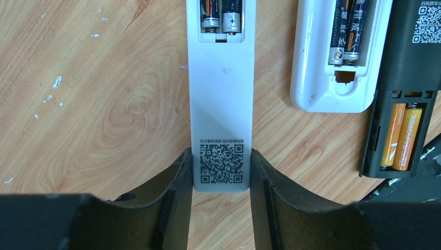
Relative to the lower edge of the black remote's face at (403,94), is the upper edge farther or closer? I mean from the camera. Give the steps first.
Normal (right, down, forward): x=-0.03, y=0.30, z=-0.95
Result: Closer
